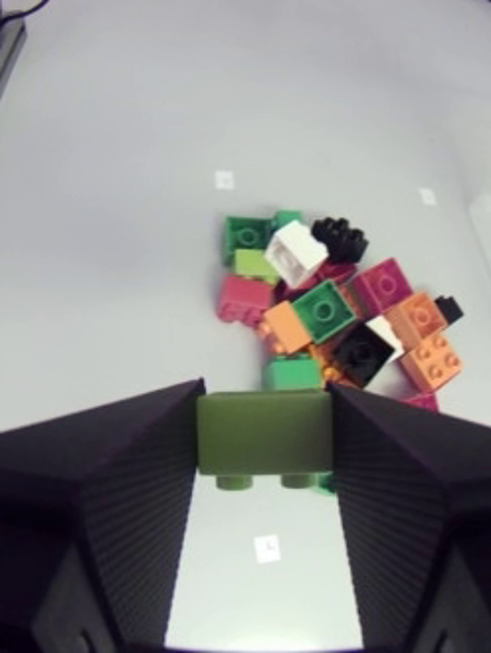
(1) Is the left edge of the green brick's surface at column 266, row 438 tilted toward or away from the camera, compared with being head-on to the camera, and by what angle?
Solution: away from the camera by 5°
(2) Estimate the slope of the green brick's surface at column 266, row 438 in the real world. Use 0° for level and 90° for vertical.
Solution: 28°
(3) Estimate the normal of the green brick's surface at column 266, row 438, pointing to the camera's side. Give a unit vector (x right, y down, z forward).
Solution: x=-0.12, y=0.04, z=-0.99
